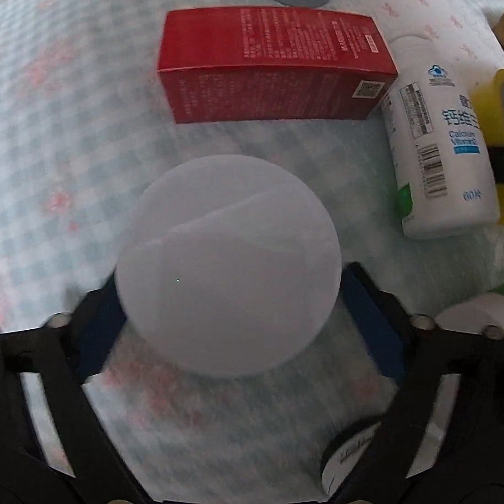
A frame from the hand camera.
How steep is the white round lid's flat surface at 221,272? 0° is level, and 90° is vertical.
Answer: 6 deg
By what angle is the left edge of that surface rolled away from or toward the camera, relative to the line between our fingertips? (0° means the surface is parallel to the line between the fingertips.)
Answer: 0 deg
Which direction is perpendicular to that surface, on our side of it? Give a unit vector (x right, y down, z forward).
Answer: x=0.05, y=0.03, z=-1.00
